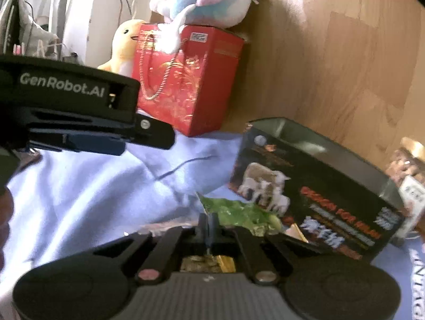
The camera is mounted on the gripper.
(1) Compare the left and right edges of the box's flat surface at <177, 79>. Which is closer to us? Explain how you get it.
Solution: Normal (right, down, forward): x=-0.57, y=0.26, z=-0.78
Result: Right
